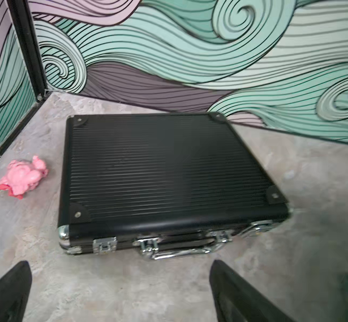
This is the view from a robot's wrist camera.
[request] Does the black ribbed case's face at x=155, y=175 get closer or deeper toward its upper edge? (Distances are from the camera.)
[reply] deeper
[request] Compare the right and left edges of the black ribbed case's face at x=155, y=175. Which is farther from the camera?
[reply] right
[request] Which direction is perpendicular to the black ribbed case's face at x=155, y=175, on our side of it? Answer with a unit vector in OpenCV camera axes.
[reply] (0.31, -0.65, -0.70)
